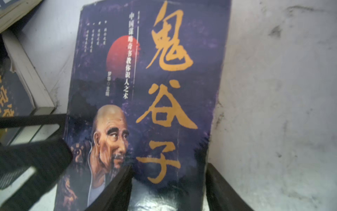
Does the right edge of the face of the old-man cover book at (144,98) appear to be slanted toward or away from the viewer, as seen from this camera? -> toward the viewer
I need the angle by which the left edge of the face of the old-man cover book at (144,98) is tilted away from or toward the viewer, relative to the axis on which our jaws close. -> 19 degrees away from the viewer
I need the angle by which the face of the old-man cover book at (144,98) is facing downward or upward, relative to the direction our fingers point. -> 29 degrees upward
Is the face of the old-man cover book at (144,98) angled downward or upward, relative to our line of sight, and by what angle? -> 4 degrees upward
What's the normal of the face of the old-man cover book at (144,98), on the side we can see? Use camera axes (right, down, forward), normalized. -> (-0.31, -0.02, -0.95)
